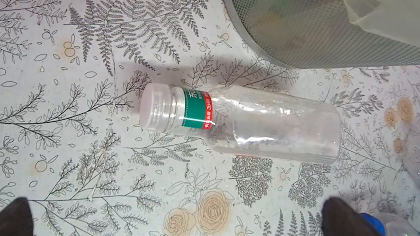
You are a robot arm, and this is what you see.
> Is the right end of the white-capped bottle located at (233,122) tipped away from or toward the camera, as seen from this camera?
away from the camera
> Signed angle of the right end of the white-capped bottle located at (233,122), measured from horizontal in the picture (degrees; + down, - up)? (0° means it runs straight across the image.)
12
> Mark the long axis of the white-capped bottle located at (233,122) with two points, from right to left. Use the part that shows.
(339,144) and (141,102)
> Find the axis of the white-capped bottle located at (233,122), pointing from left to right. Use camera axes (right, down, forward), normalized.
(0.94, 0.17, 0.30)
